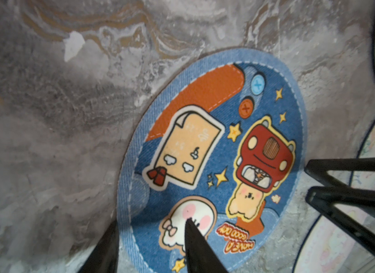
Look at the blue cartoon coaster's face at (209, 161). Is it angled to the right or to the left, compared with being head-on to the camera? right
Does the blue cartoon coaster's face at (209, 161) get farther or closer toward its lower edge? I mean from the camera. farther
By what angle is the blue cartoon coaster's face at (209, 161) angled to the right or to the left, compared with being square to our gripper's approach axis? 20 deg right
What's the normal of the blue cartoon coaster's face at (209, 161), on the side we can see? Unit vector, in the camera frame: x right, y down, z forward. x=0.53, y=0.23, z=-0.82
